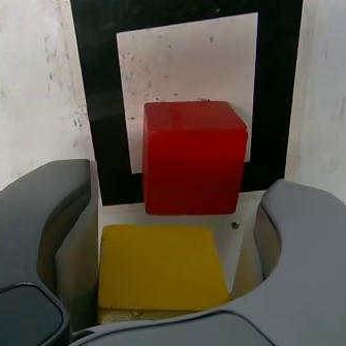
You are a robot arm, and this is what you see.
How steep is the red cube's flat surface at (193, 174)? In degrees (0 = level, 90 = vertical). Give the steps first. Normal (right, down, forward): (0.09, 0.46, -0.88)
Up: (0.12, 0.44, -0.89)
Result: 2 deg.
